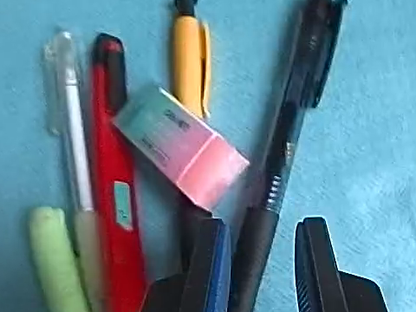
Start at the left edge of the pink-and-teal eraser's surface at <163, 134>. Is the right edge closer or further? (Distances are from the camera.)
Closer.
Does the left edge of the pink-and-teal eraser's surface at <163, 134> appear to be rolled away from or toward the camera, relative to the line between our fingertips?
Away from the camera.
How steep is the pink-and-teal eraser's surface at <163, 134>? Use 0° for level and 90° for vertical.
16°.
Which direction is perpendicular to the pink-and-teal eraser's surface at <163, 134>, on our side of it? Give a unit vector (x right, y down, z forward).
(-0.53, -0.34, -0.78)
